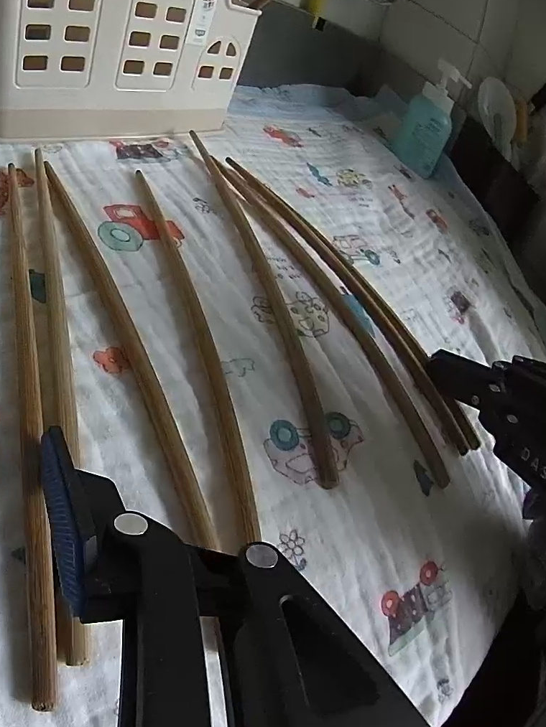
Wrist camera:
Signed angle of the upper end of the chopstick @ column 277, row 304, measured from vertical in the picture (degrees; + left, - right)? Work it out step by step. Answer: Ends: upper column 191, row 132; lower column 331, row 488
Result: 22
